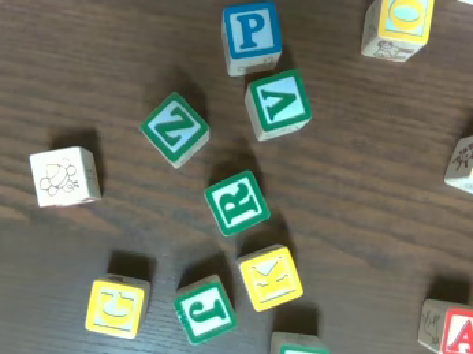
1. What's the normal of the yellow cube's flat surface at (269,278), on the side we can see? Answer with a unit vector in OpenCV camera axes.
(0.07, -0.10, -0.99)
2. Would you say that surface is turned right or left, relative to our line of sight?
Right.
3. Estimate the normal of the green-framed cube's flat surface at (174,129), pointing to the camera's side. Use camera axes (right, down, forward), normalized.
(0.07, -0.09, -0.99)
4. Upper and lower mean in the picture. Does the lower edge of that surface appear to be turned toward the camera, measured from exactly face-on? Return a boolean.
True
